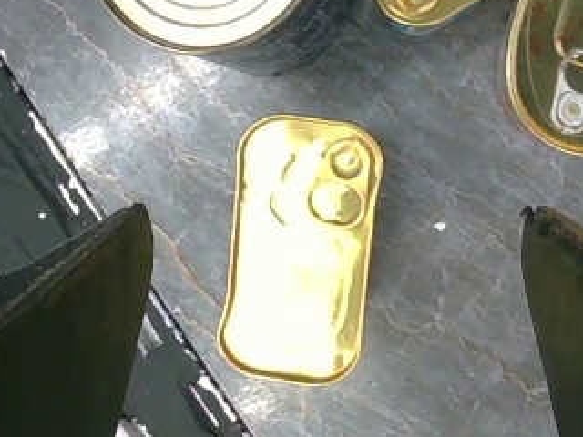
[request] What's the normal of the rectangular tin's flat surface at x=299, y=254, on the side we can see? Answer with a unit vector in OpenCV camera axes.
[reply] x=-0.14, y=0.12, z=-0.98
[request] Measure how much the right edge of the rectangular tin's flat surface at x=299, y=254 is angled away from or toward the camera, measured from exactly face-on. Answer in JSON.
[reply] {"direction": "toward", "degrees": 7}
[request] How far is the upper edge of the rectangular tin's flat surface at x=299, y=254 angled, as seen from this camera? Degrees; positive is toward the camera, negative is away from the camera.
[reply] 9
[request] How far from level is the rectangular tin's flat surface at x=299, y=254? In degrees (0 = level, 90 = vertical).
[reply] 1°
